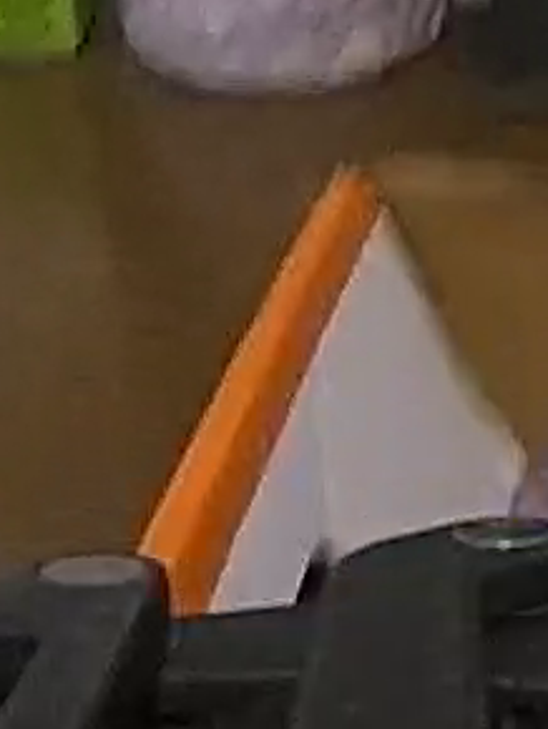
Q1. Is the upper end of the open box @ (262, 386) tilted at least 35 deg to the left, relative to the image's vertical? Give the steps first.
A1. Ends: upper (364, 171); lower (165, 602)
Result: no

